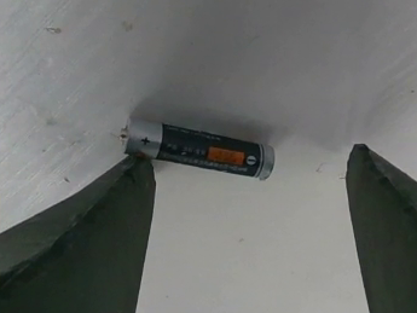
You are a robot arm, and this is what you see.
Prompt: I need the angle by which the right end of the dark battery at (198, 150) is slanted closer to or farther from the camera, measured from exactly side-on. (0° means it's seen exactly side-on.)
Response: Farther by 13 degrees

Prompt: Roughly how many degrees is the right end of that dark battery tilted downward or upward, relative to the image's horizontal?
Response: Down by 12 degrees

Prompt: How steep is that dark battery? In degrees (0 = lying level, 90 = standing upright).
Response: 2 degrees

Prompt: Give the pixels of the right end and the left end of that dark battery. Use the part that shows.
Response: (273, 165) and (122, 133)

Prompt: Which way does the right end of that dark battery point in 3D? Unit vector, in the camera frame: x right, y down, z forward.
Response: [0.95, 0.20, 0.24]

